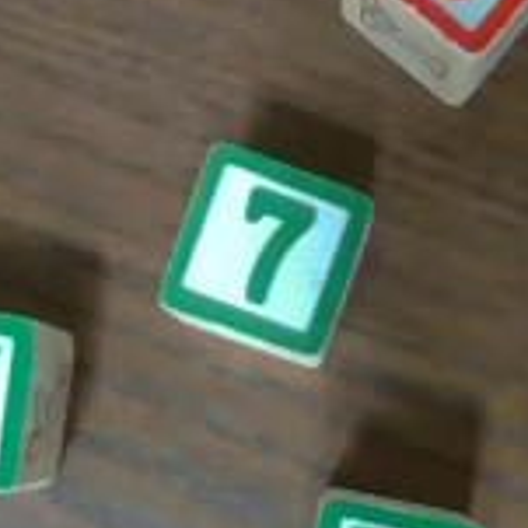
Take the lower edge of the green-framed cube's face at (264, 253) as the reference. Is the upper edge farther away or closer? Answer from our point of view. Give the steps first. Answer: Normal (right, down, forward): (-0.03, -0.15, -0.99)
Result: Farther away
